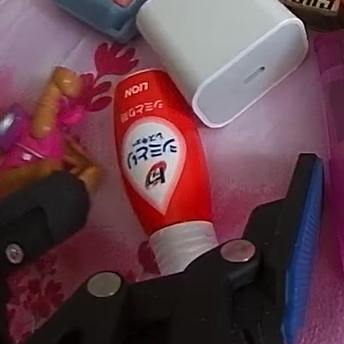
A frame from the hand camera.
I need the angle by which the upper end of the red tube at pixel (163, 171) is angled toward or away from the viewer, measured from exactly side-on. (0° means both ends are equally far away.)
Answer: Away by 23 degrees
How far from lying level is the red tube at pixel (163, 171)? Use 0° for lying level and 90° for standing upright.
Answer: 1 degree
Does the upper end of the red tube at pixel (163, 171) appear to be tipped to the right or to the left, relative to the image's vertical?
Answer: Left
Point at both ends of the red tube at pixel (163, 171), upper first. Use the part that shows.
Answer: (146, 70) and (188, 270)
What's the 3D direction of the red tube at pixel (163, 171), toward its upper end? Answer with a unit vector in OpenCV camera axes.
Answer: x=-0.18, y=-0.91, z=0.36
